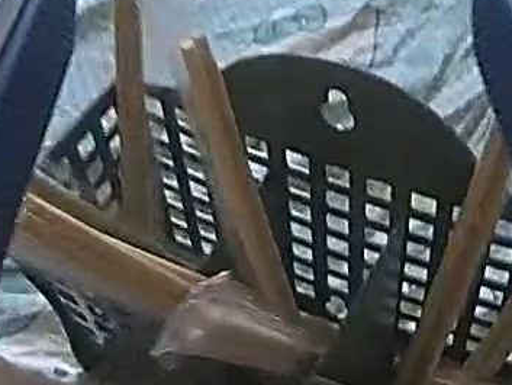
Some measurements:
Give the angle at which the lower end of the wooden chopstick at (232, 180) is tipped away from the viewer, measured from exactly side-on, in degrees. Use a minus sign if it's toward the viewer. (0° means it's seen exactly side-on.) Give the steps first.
Ends: lower (275, 321); upper (191, 37)
Axis, upper to lower (right, down, forward): (0.21, 0.79, 0.57)
Result: 35
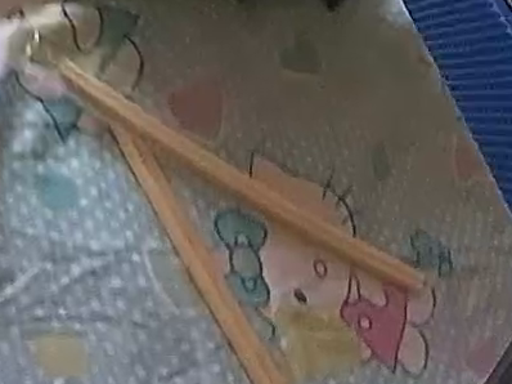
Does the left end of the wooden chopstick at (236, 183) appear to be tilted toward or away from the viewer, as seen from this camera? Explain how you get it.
Ends: left (54, 63); right (425, 287)
Axis, right to left (right, down, forward): (-0.80, -0.53, -0.28)
Result: Toward.
